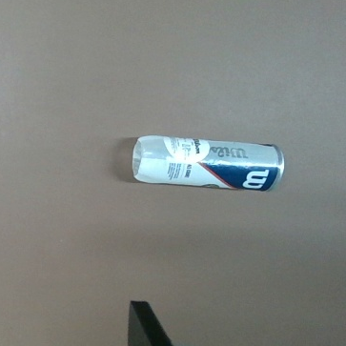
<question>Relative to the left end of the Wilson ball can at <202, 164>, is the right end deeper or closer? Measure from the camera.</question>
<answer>deeper</answer>
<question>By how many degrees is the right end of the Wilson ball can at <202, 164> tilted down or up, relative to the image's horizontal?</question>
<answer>down by 6°</answer>
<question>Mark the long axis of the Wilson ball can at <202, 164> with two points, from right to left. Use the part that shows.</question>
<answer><283, 172> and <132, 156></answer>
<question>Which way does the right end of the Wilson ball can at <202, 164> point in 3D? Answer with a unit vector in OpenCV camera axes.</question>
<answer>(0.95, 0.11, 0.30)</answer>
